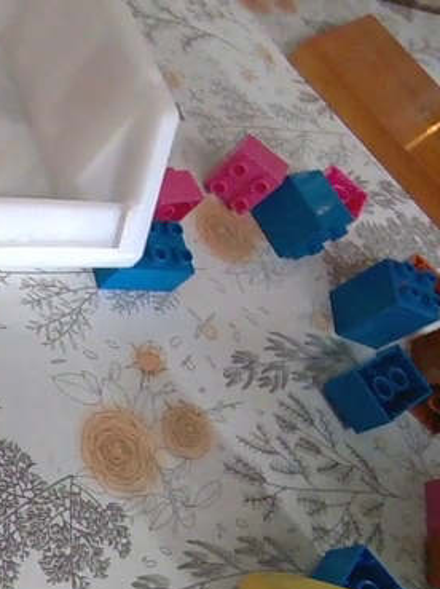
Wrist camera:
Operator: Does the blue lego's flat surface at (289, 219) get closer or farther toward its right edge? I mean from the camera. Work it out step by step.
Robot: Normal (right, down, forward): [-0.57, 0.20, -0.80]
Result: Closer.
